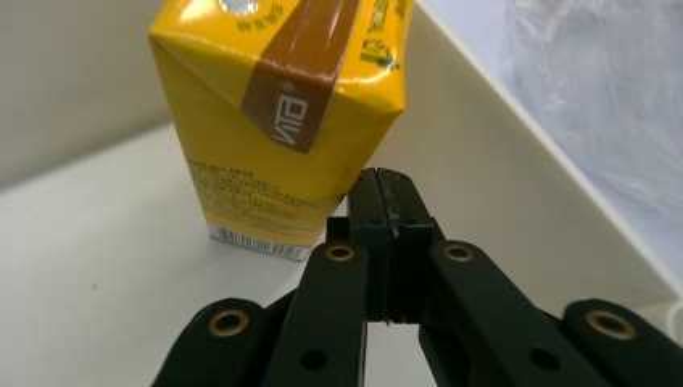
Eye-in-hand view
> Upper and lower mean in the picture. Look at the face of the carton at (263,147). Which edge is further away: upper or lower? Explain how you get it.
Normal (right, down, forward): x=-0.18, y=0.88, z=-0.44
Result: The lower edge
